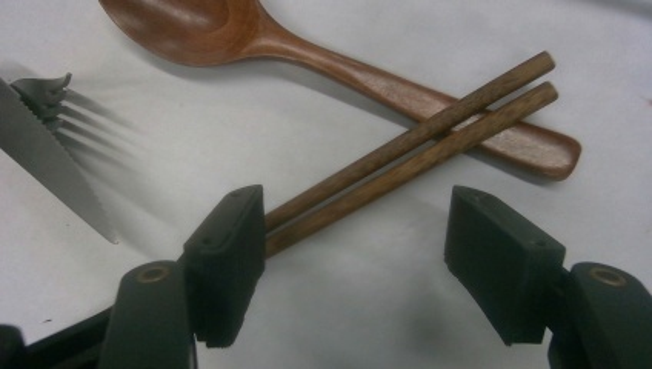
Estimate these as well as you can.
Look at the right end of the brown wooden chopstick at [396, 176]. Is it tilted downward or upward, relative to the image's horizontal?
upward
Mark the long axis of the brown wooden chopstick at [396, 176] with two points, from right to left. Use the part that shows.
[555, 90] and [263, 249]
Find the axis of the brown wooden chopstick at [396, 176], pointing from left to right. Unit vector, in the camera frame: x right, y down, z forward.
[0.87, -0.48, -0.08]
